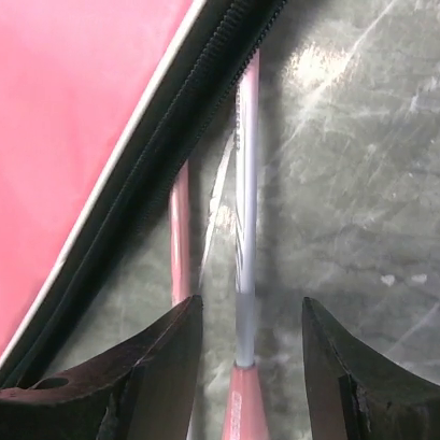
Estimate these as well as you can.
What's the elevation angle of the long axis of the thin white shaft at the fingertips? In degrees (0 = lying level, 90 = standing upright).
3 degrees

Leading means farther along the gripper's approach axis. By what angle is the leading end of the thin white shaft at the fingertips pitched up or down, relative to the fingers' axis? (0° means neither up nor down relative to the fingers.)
57 degrees up

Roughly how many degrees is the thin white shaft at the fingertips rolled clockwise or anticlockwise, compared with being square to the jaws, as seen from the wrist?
2 degrees clockwise

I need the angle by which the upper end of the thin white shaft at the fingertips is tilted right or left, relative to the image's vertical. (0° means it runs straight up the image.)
1 degree right

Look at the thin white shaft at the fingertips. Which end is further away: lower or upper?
the lower end

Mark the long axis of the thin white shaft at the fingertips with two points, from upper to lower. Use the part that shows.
x=248, y=52 and x=245, y=367

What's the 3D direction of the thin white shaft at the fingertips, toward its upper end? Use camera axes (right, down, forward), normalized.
[-0.01, -0.98, -0.22]

